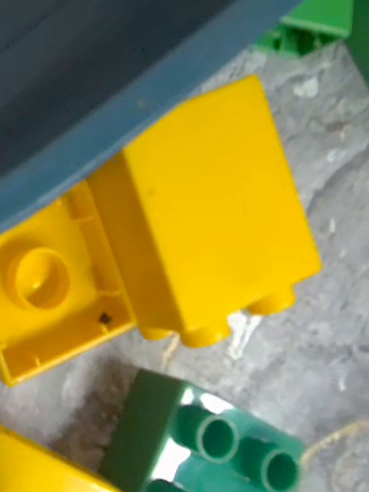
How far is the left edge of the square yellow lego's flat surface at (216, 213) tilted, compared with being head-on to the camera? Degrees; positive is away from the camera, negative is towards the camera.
-35

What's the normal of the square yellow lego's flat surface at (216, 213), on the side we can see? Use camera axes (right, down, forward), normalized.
[0.54, -0.02, -0.84]

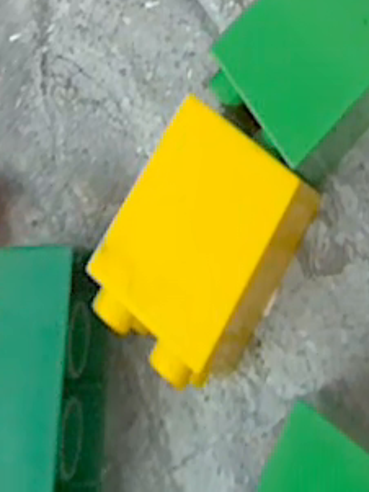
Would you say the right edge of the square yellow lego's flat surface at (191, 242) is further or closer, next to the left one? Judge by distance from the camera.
Closer.

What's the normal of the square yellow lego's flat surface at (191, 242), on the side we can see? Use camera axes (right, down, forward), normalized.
[-0.27, -0.07, -0.96]

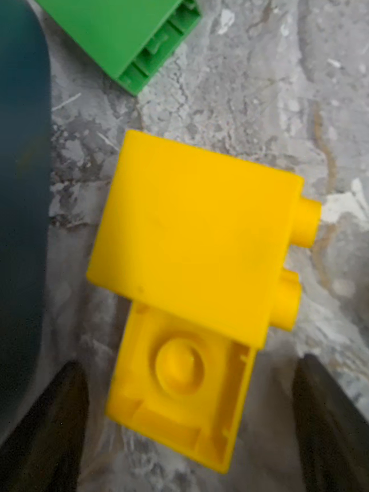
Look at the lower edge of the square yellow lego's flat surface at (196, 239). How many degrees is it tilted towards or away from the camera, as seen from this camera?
3° away from the camera.

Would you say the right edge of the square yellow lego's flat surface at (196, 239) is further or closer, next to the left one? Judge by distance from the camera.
Closer.

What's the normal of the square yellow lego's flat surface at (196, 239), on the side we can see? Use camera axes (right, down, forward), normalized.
[-0.21, 0.07, -0.98]

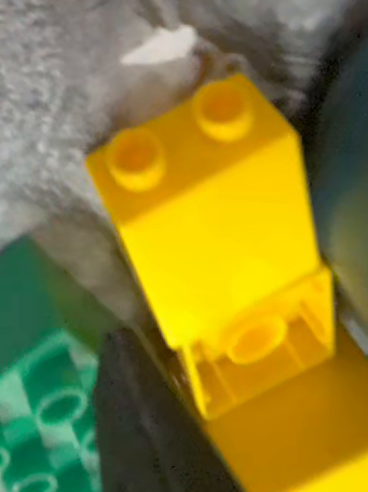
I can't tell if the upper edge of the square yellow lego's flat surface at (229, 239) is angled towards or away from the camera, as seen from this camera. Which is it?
Towards the camera.

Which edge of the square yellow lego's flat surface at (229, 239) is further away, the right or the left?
The right edge.

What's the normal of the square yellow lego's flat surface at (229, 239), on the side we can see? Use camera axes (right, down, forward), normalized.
[0.46, 0.73, -0.50]

